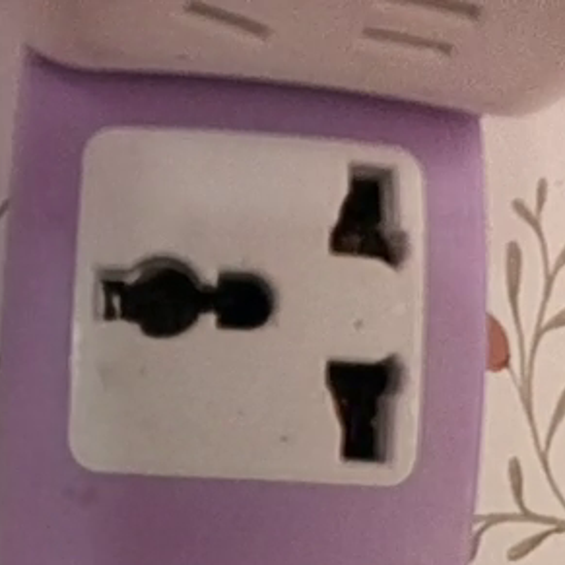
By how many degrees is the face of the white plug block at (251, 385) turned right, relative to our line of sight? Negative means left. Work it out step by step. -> Normal (right, down, forward): (0.16, -0.16, -0.97)
Result: 7
